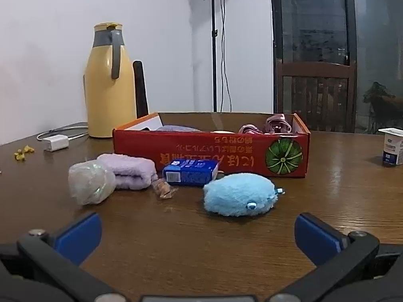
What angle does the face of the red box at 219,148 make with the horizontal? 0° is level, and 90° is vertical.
88°
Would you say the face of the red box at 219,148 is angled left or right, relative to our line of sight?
Left
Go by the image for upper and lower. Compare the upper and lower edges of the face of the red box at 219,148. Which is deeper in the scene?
Lower
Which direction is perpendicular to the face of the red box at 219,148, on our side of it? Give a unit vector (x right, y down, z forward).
x=-0.21, y=0.29, z=-0.94
